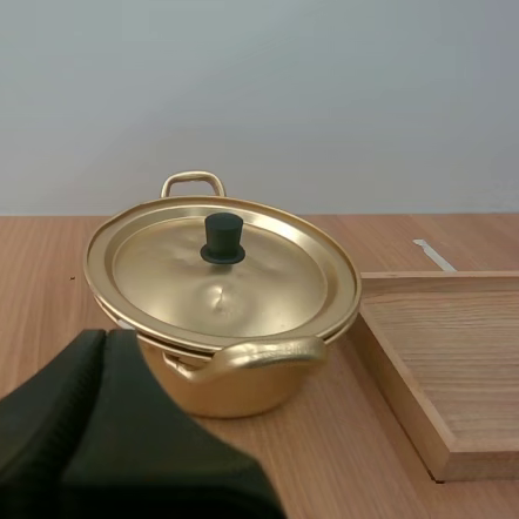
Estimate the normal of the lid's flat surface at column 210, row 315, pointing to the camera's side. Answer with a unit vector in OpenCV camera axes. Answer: (0.13, -0.84, -0.53)
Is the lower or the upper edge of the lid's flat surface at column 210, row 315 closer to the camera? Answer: Lower
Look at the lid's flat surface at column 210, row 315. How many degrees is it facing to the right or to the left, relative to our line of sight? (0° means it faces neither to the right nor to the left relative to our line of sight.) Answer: Right by 7°
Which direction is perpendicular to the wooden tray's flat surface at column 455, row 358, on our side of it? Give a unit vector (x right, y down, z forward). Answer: (0.13, -0.84, -0.53)
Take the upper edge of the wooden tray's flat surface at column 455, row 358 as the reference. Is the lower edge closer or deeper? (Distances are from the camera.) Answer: Closer
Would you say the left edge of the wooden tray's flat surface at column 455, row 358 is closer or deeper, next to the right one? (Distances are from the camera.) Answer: Closer
